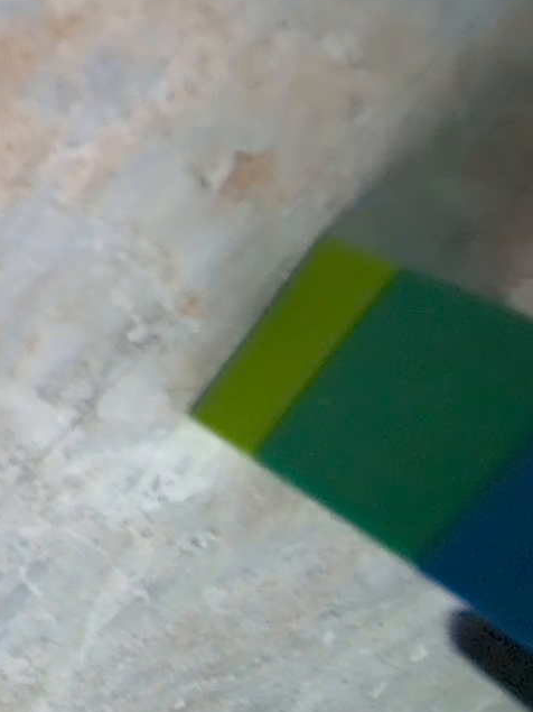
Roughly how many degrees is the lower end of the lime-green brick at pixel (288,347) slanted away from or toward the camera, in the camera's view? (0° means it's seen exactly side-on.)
0°
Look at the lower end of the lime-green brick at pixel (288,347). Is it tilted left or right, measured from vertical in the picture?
left
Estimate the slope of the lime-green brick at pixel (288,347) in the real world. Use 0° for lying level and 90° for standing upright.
2°
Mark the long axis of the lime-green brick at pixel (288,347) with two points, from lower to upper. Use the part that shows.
(221,437) and (359,251)
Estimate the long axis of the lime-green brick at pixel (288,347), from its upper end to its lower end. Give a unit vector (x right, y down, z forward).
x=-0.52, y=0.86, z=0.01
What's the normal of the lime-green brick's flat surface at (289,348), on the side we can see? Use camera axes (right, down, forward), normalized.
x=0.06, y=0.04, z=-1.00
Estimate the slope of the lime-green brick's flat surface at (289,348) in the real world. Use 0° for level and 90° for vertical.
62°
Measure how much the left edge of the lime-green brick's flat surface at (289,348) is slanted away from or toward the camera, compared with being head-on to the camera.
4° toward
